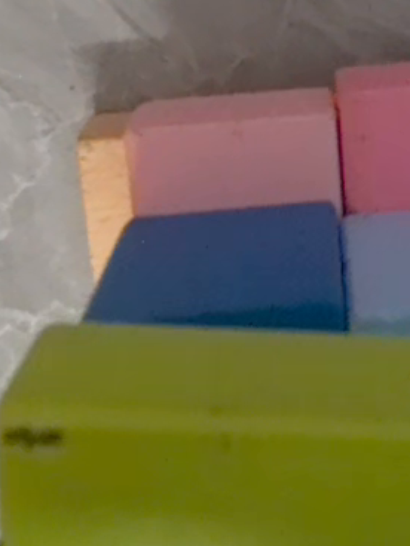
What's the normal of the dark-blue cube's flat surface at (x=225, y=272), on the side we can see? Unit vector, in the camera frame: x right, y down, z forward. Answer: [-0.13, -0.87, -0.48]
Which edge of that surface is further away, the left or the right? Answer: The left edge
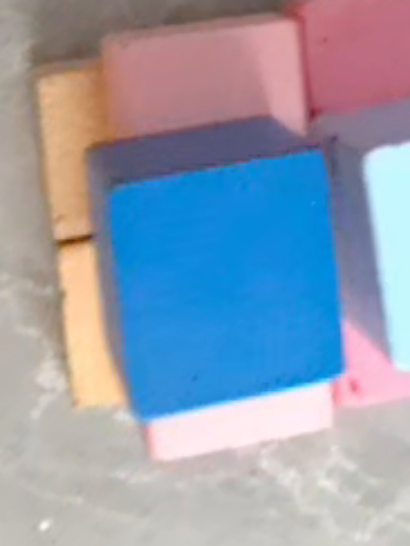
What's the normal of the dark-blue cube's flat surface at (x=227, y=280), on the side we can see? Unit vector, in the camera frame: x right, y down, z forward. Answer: [0.17, 0.23, -0.96]
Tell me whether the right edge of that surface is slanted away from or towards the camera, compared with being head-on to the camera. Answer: Away from the camera
